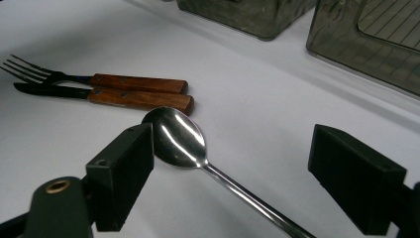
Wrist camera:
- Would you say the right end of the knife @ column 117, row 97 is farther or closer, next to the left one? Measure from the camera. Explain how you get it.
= Ends: right column 193, row 103; left column 14, row 88
Axis, left to right (right, down, forward): [0.95, 0.10, -0.29]
Result: closer
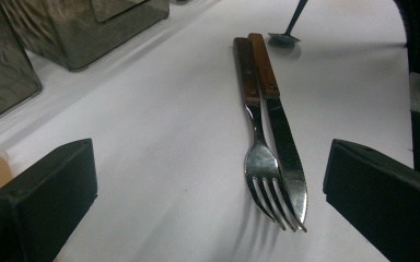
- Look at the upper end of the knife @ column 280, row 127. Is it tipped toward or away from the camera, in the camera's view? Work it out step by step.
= Ends: upper column 254, row 32; lower column 307, row 229
Axis, lower to upper (right, down, forward): [-0.03, -0.79, 0.61]
Result: away
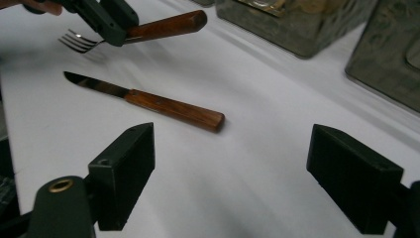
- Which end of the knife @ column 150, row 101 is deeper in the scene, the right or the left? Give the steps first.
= Ends: left column 63, row 74; right column 222, row 124
Axis, right to left (right, down, forward): [-0.88, -0.27, 0.40]
Result: left
